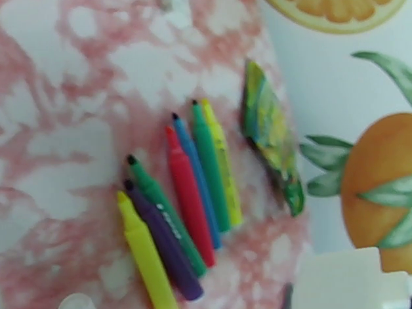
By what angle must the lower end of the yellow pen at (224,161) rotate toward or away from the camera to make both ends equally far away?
turn it toward the camera by 4°
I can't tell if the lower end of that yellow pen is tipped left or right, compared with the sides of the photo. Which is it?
right
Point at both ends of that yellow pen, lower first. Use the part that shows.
(238,225) and (206,98)
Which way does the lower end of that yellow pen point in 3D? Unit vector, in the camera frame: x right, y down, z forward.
[0.26, 0.96, 0.04]
